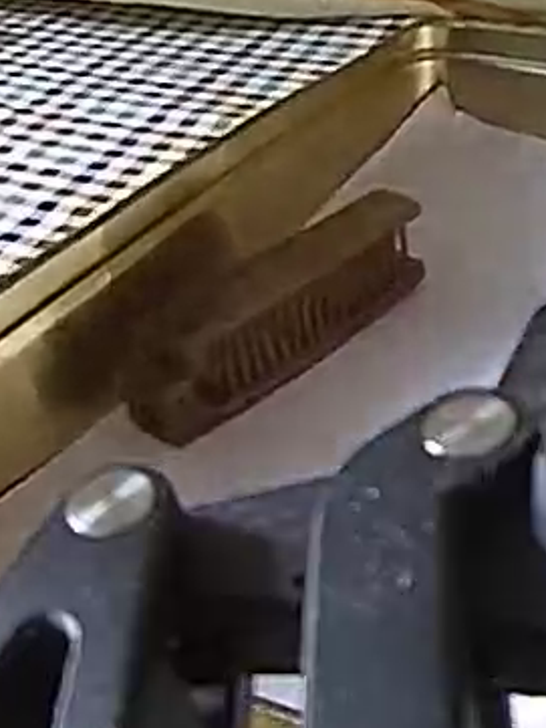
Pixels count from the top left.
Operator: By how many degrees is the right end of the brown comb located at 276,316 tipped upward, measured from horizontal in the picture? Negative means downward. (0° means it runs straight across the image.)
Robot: 35
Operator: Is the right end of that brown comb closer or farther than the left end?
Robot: Farther
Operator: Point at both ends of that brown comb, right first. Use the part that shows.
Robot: 424,214 and 130,417
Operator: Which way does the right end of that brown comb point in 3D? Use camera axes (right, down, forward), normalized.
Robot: (0.68, -0.50, 0.54)
